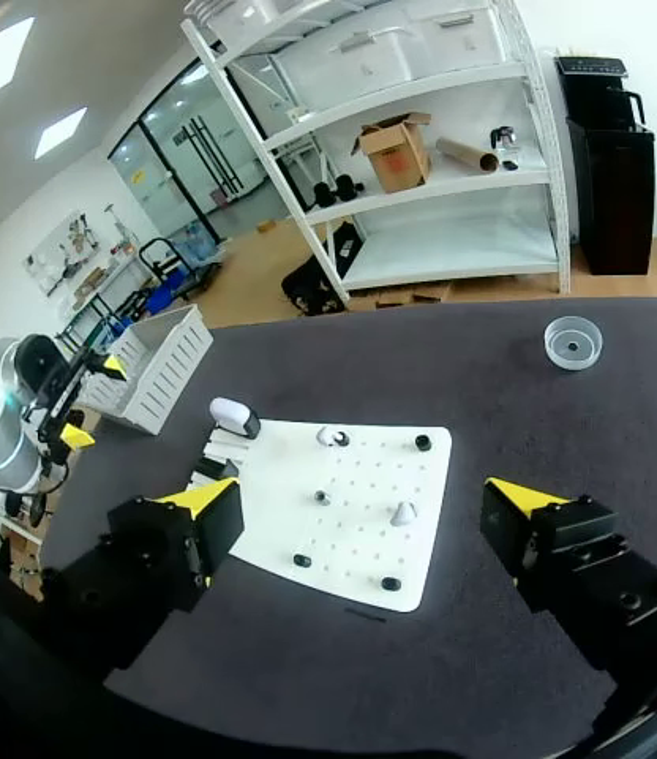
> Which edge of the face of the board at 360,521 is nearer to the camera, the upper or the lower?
lower
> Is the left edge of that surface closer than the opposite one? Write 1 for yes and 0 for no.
0
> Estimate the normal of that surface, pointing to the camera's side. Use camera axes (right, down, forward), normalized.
(-0.44, -0.61, -0.66)
